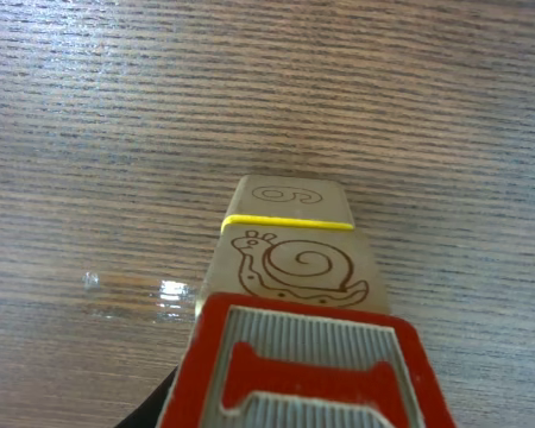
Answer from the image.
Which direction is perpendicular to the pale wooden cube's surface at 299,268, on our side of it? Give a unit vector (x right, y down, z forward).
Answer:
[0.05, -0.88, -0.48]
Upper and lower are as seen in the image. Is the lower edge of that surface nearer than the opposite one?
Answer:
Yes
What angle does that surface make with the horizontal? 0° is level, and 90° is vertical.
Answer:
85°
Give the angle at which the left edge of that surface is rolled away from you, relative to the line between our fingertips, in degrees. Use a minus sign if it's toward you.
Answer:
-4
